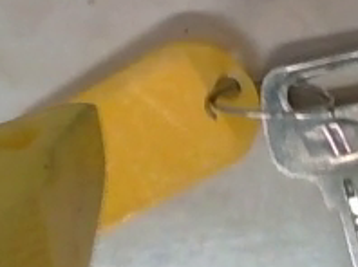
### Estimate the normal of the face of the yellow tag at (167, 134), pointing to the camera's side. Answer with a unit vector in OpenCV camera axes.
x=-0.21, y=0.46, z=-0.86

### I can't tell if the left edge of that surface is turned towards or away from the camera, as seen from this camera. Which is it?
away from the camera

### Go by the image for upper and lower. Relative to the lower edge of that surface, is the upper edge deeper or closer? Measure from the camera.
closer

